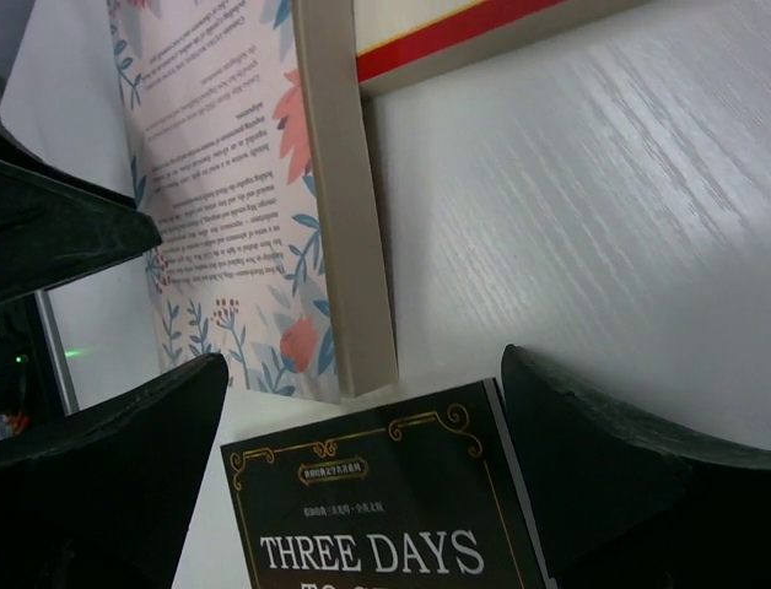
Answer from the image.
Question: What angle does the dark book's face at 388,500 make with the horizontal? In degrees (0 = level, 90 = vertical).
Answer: 0°.

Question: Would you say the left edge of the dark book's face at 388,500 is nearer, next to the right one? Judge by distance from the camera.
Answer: No.

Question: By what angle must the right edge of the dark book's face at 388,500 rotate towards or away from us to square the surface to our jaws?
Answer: Turn it 37° away from us.

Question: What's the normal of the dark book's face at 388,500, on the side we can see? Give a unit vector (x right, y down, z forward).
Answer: (-0.60, 0.02, -0.80)

